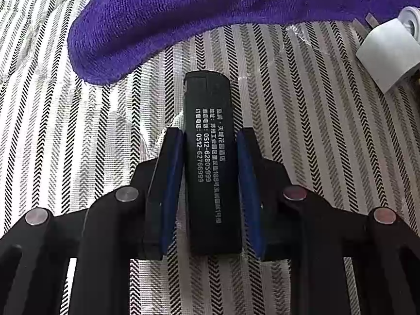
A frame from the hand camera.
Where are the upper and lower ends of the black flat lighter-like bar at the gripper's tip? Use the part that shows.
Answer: x=205, y=70 and x=216, y=256
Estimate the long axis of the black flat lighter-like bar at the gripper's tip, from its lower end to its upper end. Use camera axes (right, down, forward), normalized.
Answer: x=-0.06, y=-0.97, z=0.22
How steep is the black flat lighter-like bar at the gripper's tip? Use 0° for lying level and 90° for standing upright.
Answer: 2°
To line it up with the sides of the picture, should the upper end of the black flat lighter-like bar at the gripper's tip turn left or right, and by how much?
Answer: turn it right by 4°
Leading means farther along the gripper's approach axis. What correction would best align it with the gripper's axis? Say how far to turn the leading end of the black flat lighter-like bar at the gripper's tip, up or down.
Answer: turn it down by 43°
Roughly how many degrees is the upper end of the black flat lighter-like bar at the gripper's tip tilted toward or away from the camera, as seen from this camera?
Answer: away by 13°
